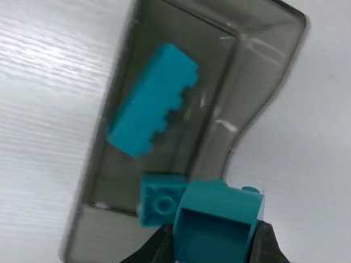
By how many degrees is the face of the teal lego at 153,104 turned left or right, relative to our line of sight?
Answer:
Right by 4°
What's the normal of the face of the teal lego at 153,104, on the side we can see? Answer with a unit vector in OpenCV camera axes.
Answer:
x=0.14, y=0.16, z=-0.98
